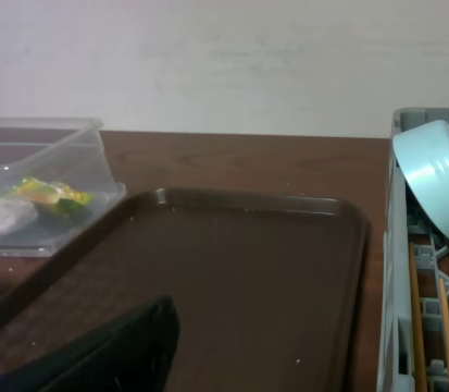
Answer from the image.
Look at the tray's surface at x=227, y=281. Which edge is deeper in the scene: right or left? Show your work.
Normal (right, down, forward): (-0.19, -0.85, -0.49)
Result: left
